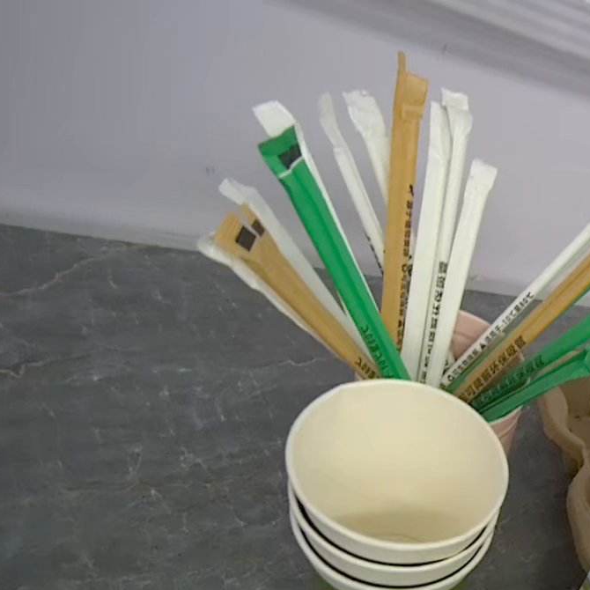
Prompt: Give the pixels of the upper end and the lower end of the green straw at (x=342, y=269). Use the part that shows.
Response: (x=274, y=131) and (x=398, y=383)

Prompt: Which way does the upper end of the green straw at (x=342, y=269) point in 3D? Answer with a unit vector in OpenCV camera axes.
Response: [-0.39, -0.76, -0.53]

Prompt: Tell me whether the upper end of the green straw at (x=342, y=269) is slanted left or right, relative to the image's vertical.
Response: Left.

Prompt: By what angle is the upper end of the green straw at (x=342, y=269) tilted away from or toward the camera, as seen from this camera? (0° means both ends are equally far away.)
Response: Toward by 32°.

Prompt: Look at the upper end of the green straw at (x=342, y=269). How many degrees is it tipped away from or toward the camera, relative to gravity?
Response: Away by 2°.

